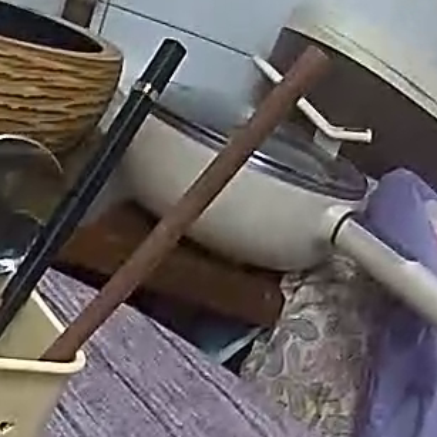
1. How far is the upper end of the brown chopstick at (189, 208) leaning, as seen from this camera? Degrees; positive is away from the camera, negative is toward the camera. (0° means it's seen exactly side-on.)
1
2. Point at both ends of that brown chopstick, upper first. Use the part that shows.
(321, 48) and (48, 364)
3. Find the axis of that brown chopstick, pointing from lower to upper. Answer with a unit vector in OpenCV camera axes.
x=0.67, y=-0.74, z=0.04
